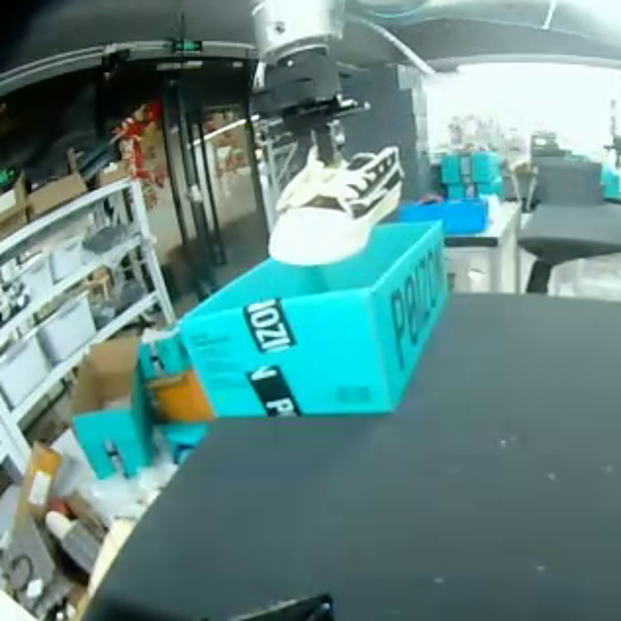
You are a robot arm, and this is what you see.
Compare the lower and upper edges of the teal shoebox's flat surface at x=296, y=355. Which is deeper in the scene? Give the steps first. Normal (right, down, forward): [-0.41, 0.39, -0.82]
Result: Lower
